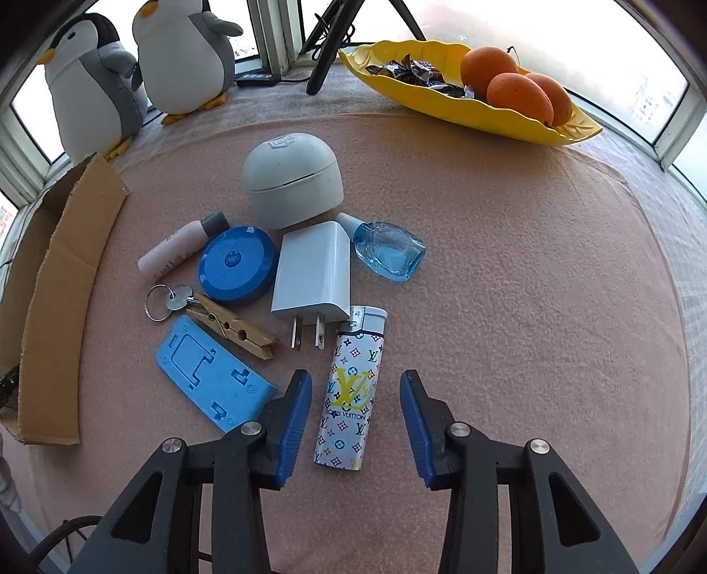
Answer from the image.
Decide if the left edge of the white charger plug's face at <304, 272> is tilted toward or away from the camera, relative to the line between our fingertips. away
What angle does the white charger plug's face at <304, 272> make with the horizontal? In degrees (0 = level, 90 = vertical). 16 degrees
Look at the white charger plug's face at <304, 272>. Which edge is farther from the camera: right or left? left
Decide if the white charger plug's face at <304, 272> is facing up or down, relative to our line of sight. up
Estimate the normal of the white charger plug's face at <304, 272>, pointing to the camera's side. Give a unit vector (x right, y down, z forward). x=-0.30, y=-0.43, z=-0.85
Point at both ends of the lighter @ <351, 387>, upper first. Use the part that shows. <365, 305> and <336, 468>
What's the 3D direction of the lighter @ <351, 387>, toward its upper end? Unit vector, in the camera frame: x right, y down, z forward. x=0.17, y=-0.90, z=0.41
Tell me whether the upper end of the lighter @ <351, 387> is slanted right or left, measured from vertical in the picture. right
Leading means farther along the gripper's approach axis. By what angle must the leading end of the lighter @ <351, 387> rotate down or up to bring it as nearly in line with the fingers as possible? turn it down by 55 degrees
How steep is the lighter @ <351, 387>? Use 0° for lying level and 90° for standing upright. 0 degrees
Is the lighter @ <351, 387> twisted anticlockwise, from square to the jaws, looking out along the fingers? no
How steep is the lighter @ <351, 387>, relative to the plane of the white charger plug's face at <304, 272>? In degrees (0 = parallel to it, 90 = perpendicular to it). 1 degree
